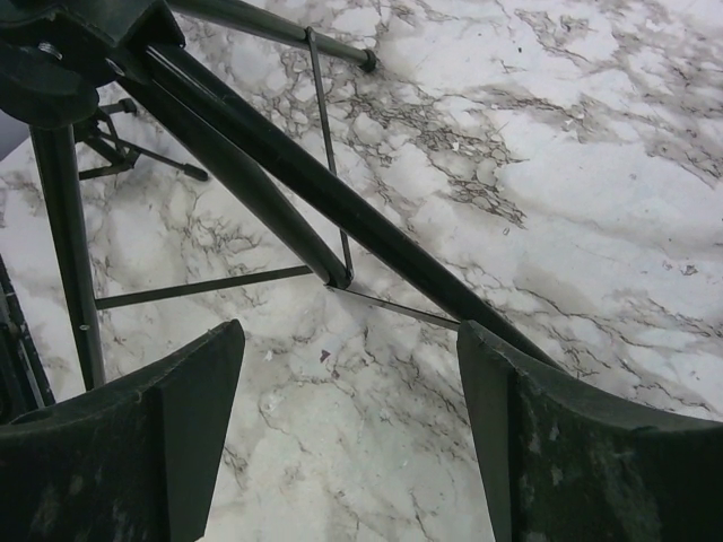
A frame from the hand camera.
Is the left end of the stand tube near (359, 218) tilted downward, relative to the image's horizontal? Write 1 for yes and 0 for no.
0
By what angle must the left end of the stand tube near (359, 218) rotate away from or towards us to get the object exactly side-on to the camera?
Turn it 19 deg away from us.
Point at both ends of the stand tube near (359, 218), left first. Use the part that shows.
(147, 51) and (552, 371)
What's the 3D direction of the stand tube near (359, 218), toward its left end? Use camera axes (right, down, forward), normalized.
x=-0.76, y=-0.56, z=-0.32
